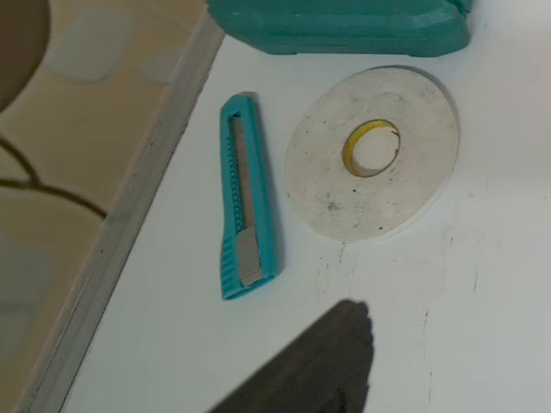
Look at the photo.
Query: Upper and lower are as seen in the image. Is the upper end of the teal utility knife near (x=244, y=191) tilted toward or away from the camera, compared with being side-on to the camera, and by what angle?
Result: 28° away
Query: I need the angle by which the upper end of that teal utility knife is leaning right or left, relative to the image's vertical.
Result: 5° left
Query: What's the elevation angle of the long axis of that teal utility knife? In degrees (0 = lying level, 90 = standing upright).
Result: 1°
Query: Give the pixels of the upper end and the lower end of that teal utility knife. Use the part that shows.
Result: (x=236, y=94) and (x=254, y=292)
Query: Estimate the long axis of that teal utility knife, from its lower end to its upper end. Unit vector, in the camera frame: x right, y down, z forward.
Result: (-0.16, -0.89, 0.43)
